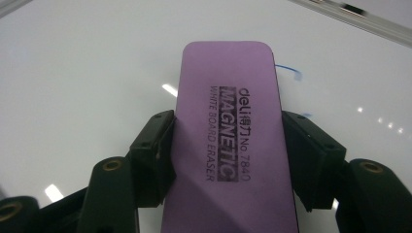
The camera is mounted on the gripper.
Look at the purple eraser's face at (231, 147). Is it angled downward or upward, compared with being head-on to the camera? upward
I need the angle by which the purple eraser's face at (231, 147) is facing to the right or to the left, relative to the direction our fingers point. 5° to the left
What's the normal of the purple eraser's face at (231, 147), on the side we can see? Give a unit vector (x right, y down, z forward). (-0.06, -0.42, -0.91)
